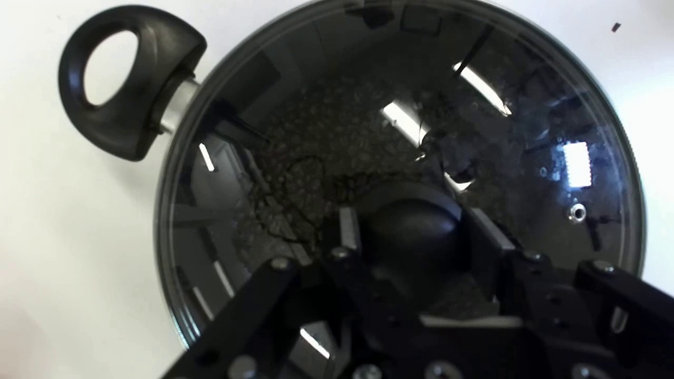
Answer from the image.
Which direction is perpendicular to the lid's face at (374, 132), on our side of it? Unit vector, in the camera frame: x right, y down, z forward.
x=0.00, y=-0.05, z=-1.00
